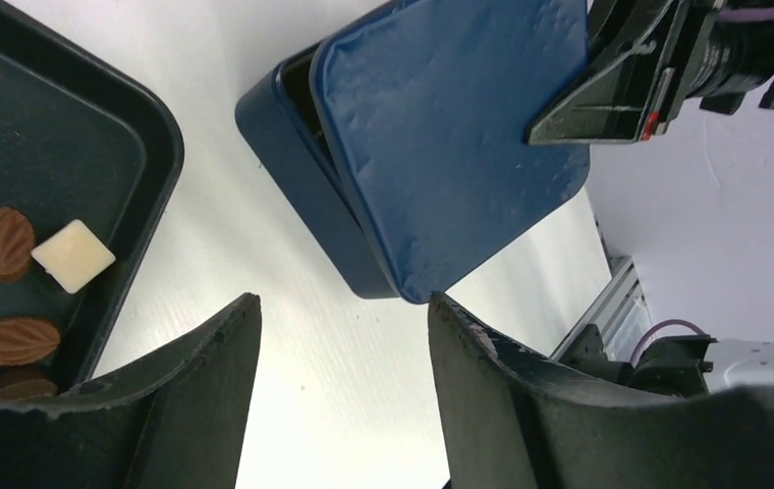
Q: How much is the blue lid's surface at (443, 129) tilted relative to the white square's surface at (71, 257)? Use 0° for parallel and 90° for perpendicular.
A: 31 deg
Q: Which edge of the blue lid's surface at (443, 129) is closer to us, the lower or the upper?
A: Upper
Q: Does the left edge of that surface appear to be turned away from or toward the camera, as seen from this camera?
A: Toward
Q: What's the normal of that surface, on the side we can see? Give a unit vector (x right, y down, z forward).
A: [0.52, 0.36, -0.78]
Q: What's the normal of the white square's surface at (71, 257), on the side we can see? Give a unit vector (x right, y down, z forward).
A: [0.72, -0.13, -0.69]
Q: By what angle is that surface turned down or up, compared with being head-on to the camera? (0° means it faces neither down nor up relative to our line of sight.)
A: Up by 6 deg
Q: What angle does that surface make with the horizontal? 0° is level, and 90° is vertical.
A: 2 deg
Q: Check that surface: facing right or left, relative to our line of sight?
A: Right
